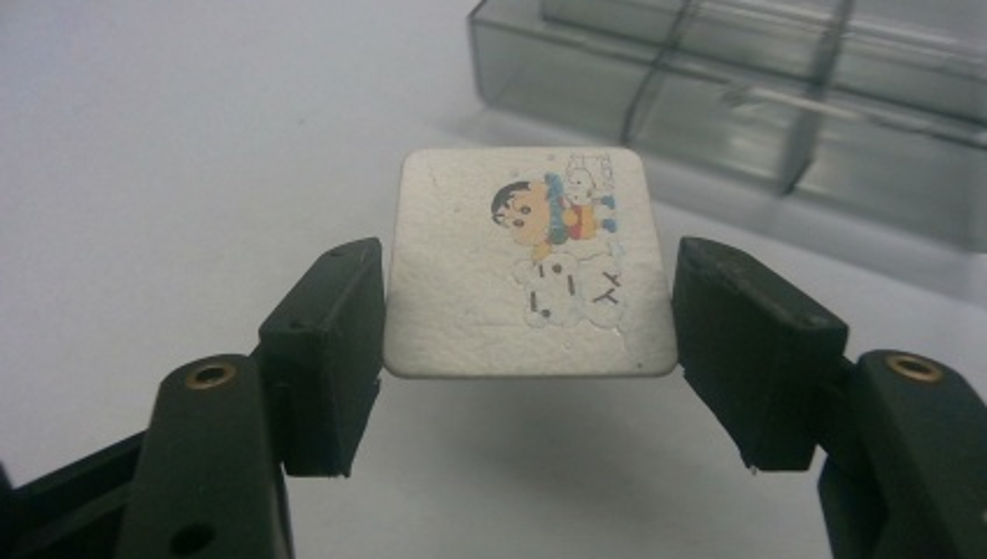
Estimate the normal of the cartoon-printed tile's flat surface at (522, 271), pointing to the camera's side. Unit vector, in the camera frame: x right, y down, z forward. (0.00, -0.43, -0.90)
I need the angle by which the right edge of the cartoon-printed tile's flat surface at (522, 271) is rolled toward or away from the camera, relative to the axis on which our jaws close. 0 degrees
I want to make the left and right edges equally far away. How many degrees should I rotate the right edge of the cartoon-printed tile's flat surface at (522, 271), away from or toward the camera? turn it 3 degrees toward the camera
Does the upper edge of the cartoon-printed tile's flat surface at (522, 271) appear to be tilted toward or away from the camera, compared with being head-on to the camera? away
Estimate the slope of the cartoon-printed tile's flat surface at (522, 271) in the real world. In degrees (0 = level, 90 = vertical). 6 degrees
